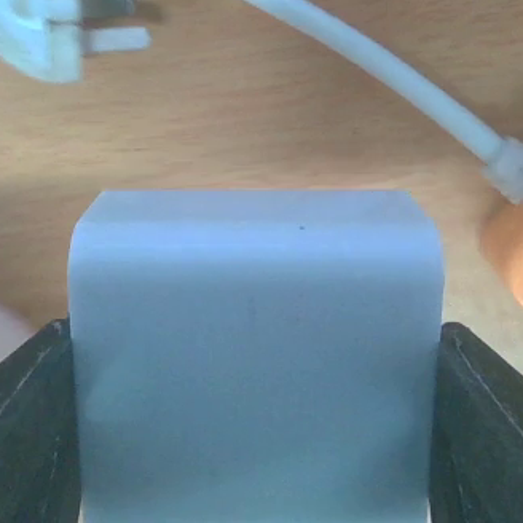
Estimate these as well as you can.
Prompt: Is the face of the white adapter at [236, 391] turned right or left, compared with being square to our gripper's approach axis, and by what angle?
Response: right by 1 degree

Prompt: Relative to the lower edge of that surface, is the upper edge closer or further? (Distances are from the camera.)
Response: closer

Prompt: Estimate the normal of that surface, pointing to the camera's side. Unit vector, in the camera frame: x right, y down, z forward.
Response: (0.02, 0.33, -0.94)

